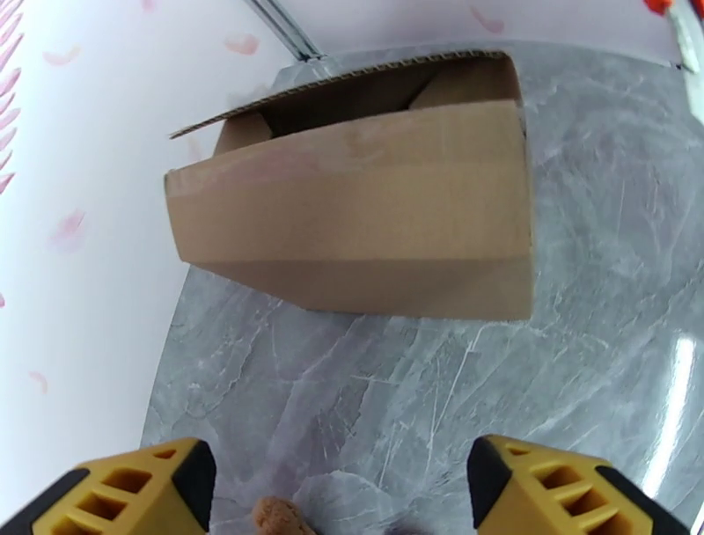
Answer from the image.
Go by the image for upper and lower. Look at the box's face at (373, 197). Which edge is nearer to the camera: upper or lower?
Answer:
upper
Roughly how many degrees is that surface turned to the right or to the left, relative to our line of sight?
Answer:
left by 24 deg
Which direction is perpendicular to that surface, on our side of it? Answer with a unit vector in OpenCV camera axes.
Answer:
[-0.45, 0.42, -0.79]
